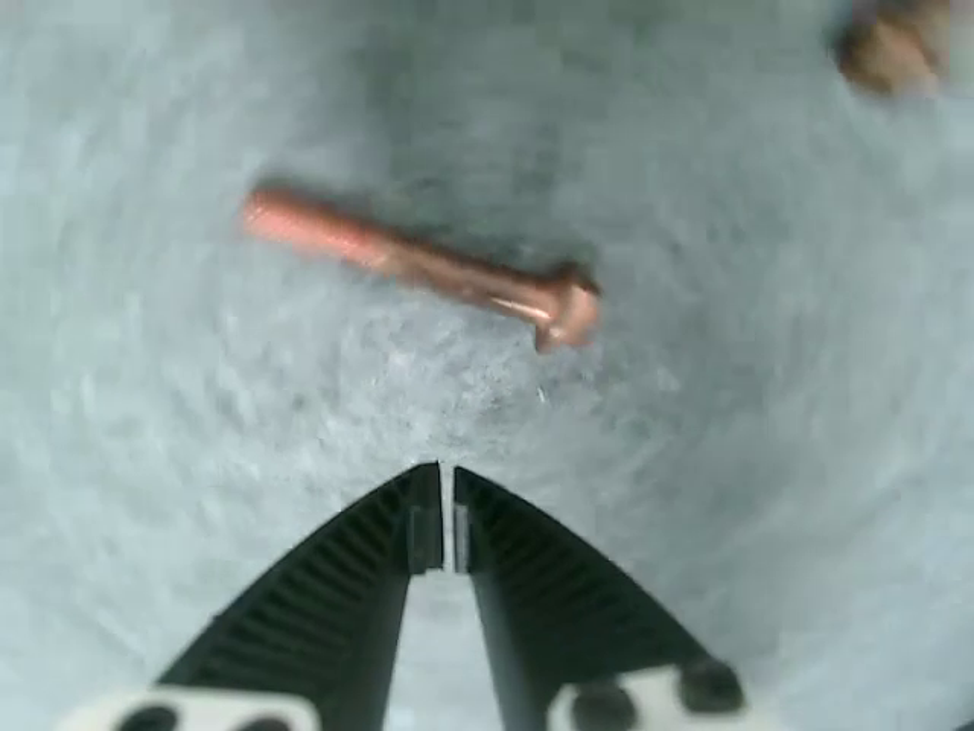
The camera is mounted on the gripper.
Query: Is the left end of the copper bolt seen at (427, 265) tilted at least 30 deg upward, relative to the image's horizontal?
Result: nope
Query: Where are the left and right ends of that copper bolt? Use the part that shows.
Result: (244, 205) and (596, 321)
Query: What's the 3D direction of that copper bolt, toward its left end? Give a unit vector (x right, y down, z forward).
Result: x=-0.94, y=-0.29, z=-0.19
